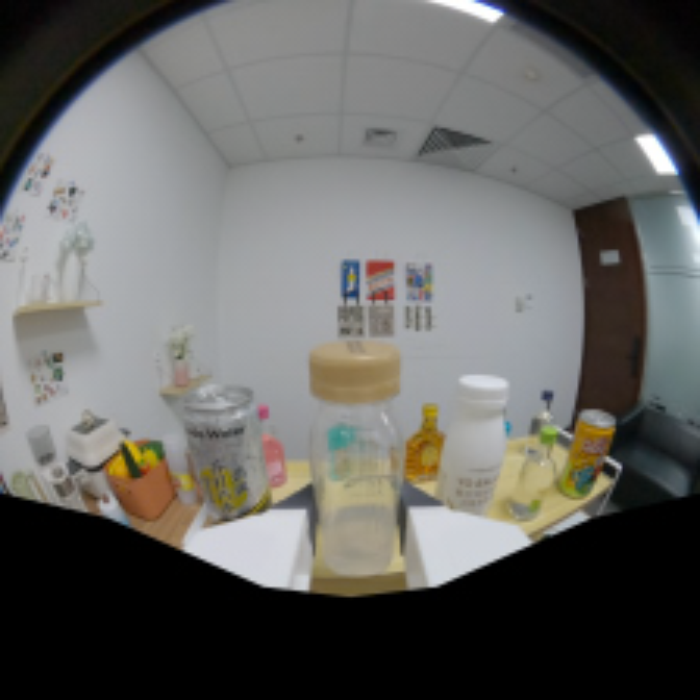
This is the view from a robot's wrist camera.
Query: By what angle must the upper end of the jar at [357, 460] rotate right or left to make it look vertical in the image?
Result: turn it right by 2 deg
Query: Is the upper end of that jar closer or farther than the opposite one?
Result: closer
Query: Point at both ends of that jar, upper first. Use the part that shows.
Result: [353, 343] and [360, 574]
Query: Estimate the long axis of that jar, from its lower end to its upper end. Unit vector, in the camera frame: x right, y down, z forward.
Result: [-0.04, -1.00, -0.09]
